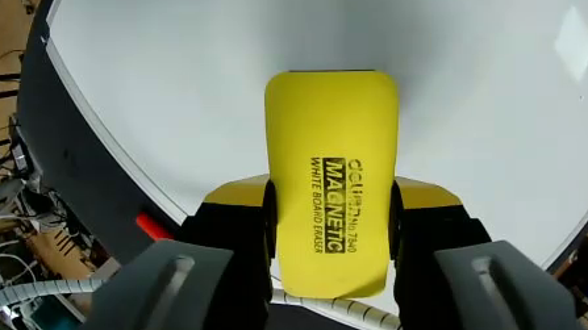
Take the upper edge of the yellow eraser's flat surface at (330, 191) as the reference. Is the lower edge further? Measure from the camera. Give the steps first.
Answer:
Normal (right, down, forward): [-0.14, 0.32, -0.94]
Result: yes
